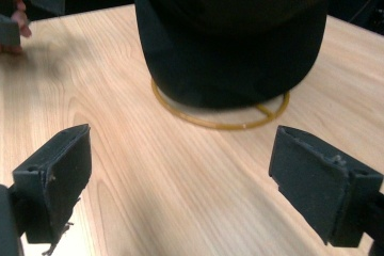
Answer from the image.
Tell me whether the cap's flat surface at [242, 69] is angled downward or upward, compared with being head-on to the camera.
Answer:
down
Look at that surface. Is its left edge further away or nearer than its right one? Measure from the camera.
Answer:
nearer
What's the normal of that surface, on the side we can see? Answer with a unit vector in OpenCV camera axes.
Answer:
[0.32, 0.43, -0.84]
